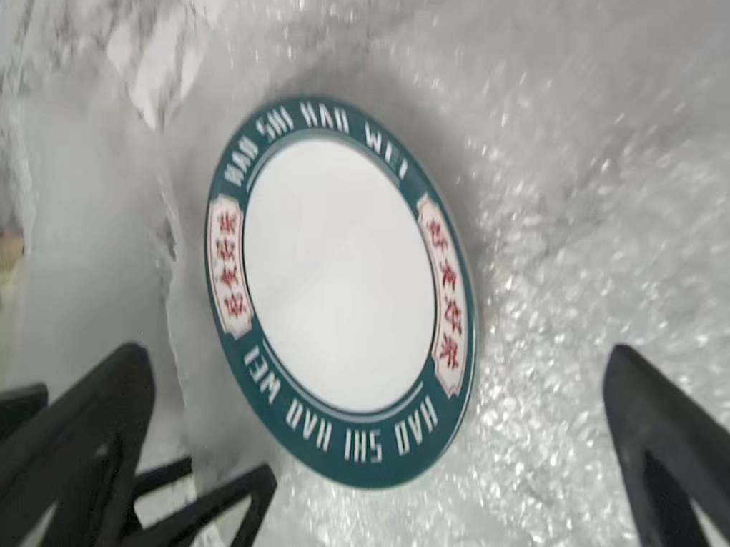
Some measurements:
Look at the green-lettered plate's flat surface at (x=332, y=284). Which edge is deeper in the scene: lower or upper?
Lower
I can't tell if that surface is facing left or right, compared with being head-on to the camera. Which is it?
Left
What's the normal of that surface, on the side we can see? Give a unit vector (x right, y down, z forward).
[-0.62, 0.27, -0.74]
